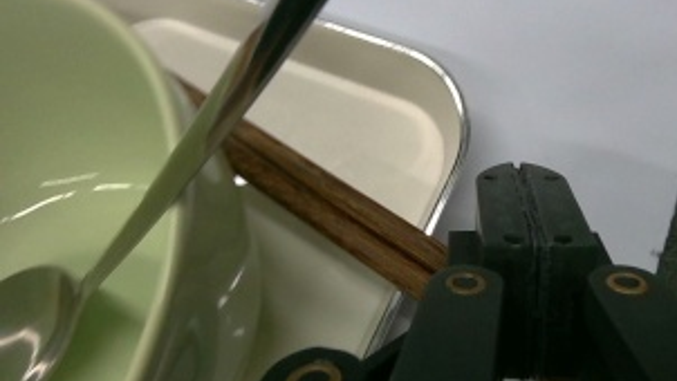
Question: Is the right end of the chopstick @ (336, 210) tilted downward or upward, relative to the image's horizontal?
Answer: Down.

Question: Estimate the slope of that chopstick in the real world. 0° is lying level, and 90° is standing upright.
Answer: 0°.

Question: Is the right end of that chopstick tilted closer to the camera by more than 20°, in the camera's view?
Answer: Yes.

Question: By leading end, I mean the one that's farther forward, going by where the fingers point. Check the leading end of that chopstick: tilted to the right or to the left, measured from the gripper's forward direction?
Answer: Left.

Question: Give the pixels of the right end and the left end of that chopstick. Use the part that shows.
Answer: (436, 276) and (227, 138)

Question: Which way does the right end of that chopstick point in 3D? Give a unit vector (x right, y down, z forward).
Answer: (0.74, 0.49, -0.47)

